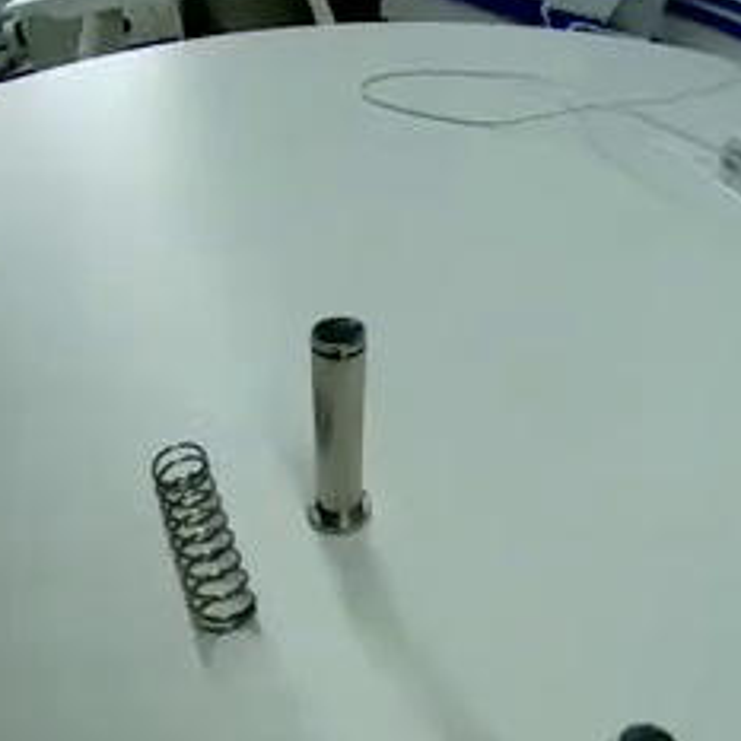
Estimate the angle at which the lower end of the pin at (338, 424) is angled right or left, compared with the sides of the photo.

0°.

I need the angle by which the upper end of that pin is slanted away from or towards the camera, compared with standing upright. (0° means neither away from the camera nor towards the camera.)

Towards by 1°.

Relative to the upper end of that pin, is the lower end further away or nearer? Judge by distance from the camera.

Further away.

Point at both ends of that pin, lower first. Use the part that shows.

(338, 532) and (339, 316)

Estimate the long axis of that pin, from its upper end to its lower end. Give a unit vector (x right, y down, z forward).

[-0.04, 0.76, 0.64]

